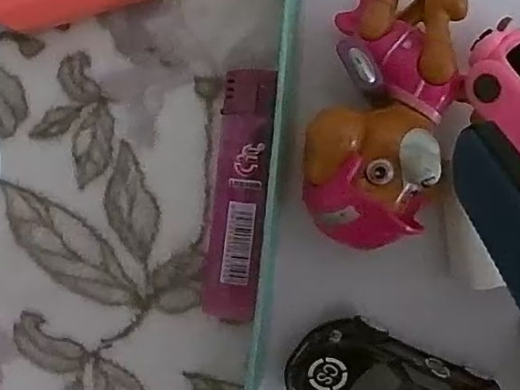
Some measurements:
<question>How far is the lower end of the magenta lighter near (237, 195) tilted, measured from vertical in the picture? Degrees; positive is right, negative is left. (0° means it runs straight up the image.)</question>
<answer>-5</answer>
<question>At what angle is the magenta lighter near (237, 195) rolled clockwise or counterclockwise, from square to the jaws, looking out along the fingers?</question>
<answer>Clockwise by 6 deg.</answer>
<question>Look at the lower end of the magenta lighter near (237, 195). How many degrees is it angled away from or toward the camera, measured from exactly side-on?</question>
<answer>Away by 4 deg.</answer>
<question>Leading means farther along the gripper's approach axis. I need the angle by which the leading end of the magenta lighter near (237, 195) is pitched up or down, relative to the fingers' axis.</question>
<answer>Up by 56 deg.</answer>
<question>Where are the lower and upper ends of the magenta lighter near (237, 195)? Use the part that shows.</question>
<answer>(225, 322) and (249, 67)</answer>
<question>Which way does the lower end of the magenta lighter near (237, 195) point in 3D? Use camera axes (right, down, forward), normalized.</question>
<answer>[-0.08, 0.99, 0.06]</answer>
